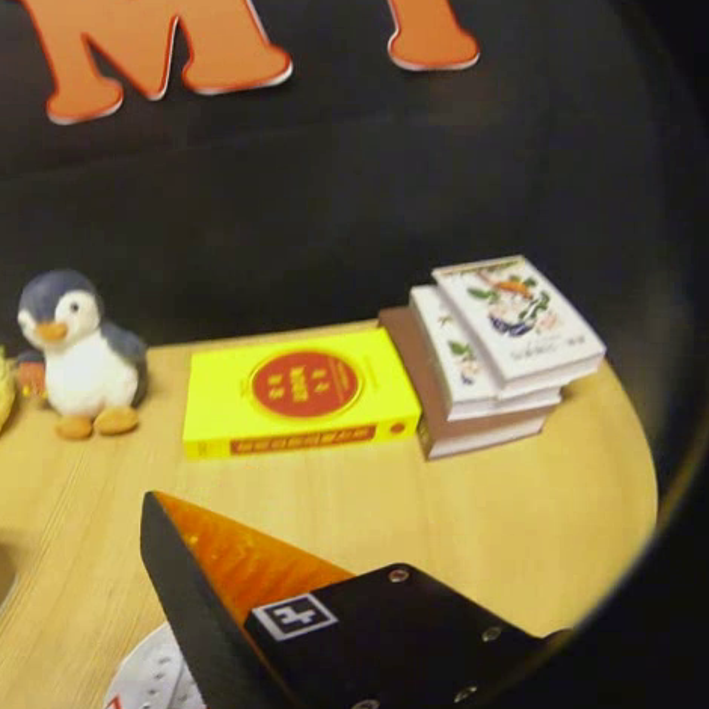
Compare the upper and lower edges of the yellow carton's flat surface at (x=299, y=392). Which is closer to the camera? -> the lower edge
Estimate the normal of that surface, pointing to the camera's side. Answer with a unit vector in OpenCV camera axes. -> x=0.04, y=-0.77, z=-0.64
